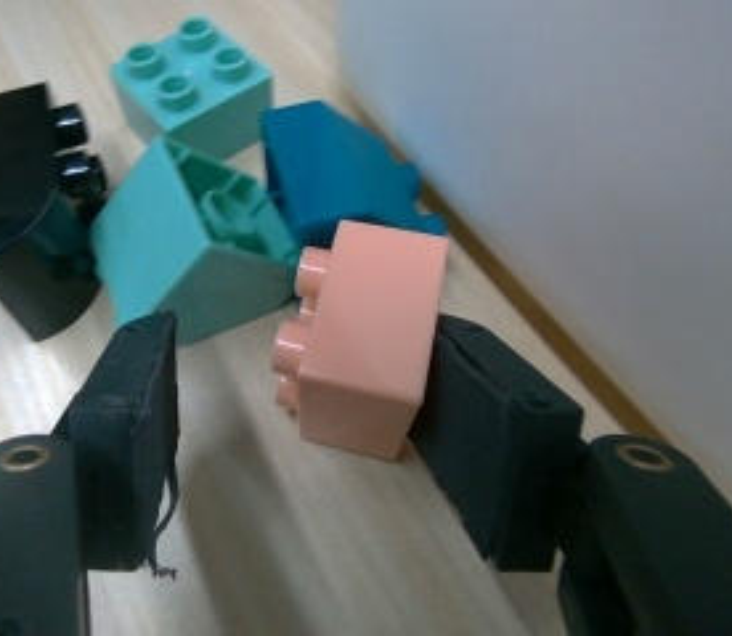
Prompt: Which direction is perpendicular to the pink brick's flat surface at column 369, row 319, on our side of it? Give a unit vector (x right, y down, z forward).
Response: x=0.12, y=-0.36, z=-0.92

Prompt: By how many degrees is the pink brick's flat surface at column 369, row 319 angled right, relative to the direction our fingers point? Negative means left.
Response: -6

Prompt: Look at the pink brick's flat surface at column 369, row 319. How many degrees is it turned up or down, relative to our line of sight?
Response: up by 21 degrees

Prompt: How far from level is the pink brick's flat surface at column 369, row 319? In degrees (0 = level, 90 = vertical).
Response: 8 degrees

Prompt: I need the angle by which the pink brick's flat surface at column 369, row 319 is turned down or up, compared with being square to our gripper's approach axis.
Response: up by 38 degrees

